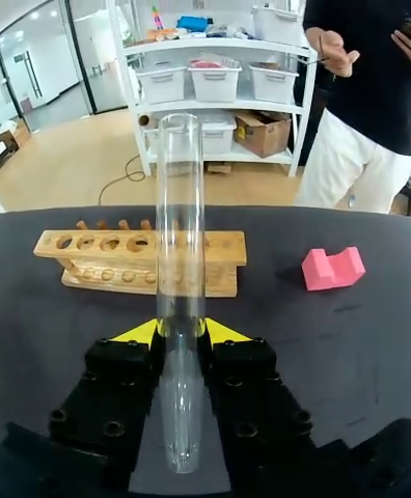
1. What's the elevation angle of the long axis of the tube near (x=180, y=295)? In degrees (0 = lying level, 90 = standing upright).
28 degrees
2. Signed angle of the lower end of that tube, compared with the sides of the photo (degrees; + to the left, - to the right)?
-1
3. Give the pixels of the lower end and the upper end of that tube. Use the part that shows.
(x=184, y=472) and (x=180, y=113)
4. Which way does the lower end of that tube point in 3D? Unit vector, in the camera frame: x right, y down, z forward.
(0.02, 0.99, -0.11)
